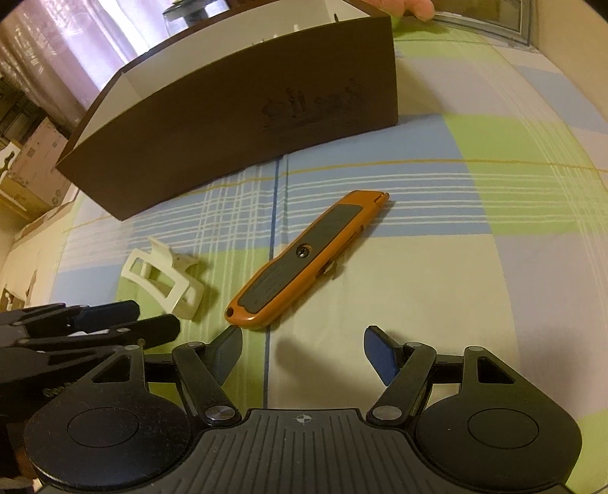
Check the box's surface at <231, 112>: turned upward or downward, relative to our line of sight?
downward
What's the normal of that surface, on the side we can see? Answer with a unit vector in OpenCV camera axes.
x=0.16, y=0.85, z=-0.50
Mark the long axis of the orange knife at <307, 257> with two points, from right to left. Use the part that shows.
<380, 185> and <235, 328>
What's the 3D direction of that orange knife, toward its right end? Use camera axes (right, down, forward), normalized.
x=0.70, y=-0.69, z=0.19
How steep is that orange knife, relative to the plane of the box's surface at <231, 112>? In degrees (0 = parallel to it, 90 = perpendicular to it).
34 deg
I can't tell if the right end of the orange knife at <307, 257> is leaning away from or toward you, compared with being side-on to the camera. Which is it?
away from me
